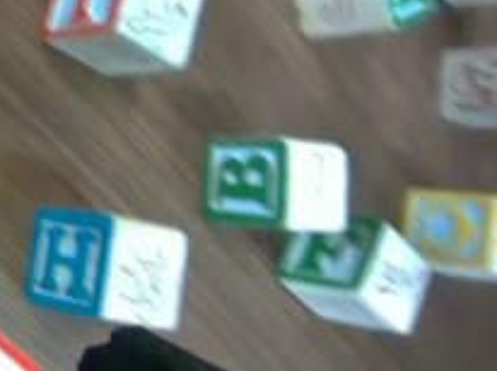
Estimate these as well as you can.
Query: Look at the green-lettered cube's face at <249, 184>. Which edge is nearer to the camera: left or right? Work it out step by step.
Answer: Normal (right, down, forward): [-0.57, -0.05, -0.82]
Result: right
